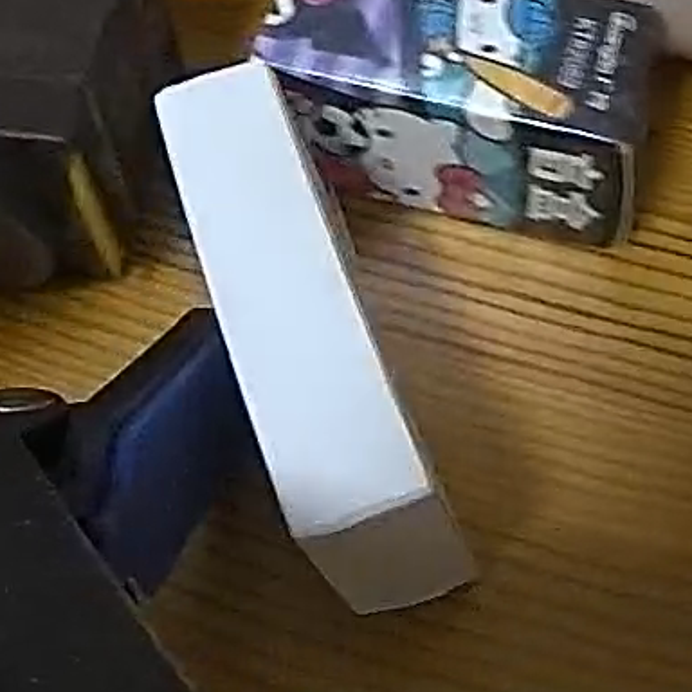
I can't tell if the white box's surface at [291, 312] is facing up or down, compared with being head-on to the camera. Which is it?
up

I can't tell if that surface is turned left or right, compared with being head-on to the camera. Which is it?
left

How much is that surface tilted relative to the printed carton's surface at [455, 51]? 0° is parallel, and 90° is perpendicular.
4 degrees

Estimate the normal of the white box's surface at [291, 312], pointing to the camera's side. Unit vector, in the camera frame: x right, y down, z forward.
[-0.10, -0.48, -0.87]

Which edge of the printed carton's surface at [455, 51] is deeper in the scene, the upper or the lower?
upper

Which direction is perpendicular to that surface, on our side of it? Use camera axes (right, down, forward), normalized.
[-0.10, -0.43, -0.90]

